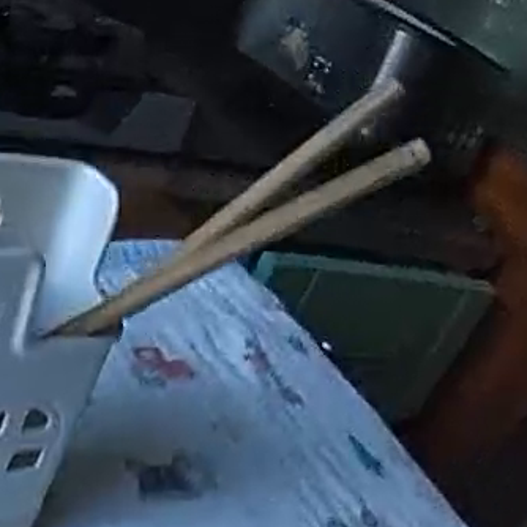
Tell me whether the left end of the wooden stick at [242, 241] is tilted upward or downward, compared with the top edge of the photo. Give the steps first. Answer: Ends: left [56, 341]; right [428, 147]
Result: Downward.
